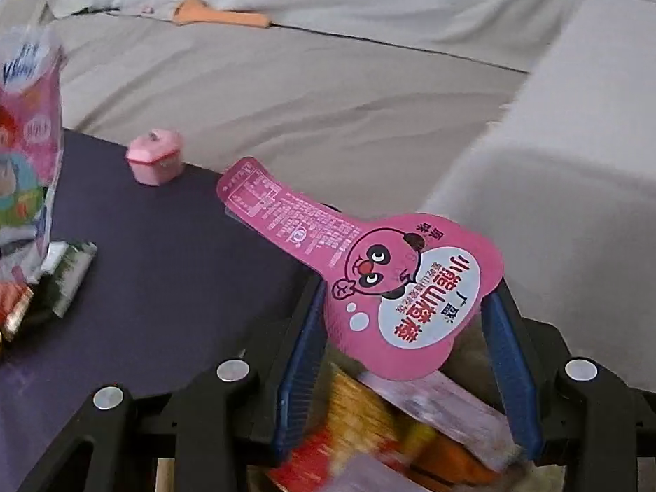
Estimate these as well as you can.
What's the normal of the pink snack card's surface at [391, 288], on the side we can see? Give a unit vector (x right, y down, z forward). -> (-0.24, -0.60, -0.76)
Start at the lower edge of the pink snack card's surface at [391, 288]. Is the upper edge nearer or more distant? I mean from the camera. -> More distant.
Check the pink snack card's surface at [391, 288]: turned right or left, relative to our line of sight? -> Left.
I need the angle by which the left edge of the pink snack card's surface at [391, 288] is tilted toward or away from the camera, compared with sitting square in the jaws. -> 7 degrees away.
